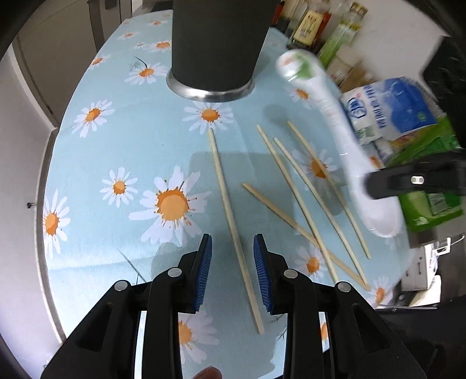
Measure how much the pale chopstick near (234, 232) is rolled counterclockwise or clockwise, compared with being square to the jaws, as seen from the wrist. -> 17° counterclockwise
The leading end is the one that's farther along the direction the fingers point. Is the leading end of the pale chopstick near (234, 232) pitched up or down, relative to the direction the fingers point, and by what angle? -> 58° up
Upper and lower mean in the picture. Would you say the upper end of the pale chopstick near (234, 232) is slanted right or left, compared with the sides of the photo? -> Left
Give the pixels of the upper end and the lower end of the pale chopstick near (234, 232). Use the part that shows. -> (208, 127) and (262, 334)
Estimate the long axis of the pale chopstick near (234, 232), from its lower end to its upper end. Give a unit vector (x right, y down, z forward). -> [-0.25, -0.92, 0.31]
